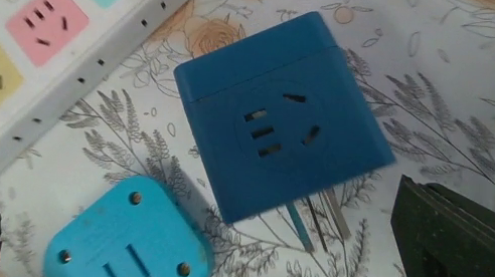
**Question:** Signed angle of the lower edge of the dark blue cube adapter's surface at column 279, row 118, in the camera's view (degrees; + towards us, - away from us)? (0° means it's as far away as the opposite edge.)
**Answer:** 10

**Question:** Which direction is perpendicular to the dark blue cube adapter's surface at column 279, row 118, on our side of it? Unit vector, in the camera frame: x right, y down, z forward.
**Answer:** (-0.06, -0.13, -0.99)

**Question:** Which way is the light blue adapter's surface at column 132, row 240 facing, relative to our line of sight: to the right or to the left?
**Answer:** To the left

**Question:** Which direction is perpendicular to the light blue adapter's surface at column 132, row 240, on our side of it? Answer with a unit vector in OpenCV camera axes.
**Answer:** (-0.08, -0.13, -0.99)

